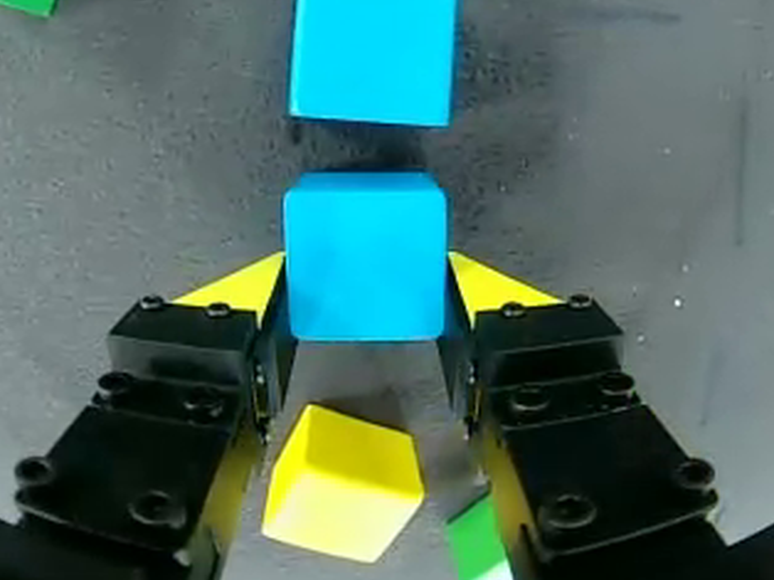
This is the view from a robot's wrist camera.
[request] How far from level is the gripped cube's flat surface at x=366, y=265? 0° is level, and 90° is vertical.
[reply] 1 deg
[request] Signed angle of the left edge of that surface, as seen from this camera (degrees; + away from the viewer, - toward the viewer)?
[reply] -2
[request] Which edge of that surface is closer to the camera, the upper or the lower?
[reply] the upper edge
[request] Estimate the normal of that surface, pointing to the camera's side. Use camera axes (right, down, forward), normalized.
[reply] x=0.07, y=0.35, z=-0.94
